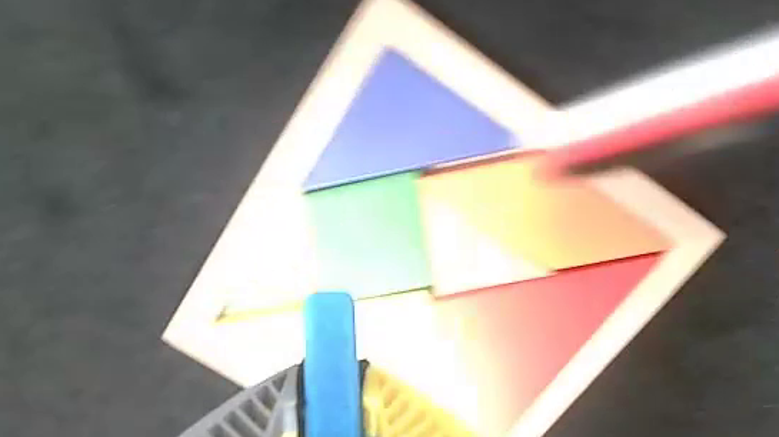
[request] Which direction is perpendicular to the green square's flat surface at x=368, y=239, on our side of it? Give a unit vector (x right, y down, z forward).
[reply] (-0.03, 0.23, -0.97)
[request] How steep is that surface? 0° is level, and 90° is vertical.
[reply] 2 degrees
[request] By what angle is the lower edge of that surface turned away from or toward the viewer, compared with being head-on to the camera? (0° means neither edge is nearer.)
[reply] away from the viewer by 15 degrees
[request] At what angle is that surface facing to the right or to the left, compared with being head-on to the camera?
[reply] to the left by 4 degrees
